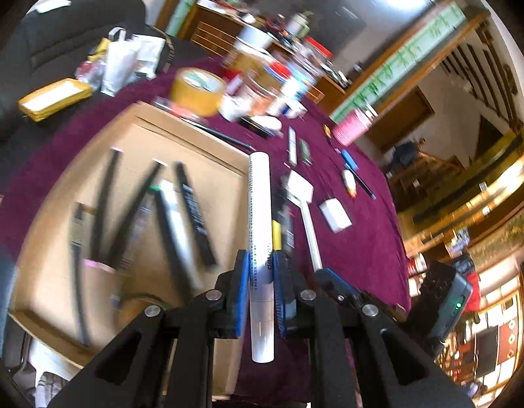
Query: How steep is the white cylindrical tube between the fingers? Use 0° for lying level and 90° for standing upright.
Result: 13 deg
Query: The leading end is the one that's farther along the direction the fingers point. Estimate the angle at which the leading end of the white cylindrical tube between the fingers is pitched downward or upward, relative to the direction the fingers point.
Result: up by 55 deg
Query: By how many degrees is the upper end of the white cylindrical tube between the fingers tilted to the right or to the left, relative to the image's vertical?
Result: left by 1 deg
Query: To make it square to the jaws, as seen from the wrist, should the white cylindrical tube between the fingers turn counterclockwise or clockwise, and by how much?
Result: turn it CW by 2 deg
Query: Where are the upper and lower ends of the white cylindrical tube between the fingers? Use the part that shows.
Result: x=258, y=151 and x=263, y=363
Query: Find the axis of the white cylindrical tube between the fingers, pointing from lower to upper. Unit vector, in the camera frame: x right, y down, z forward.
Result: (-0.03, -0.94, 0.33)
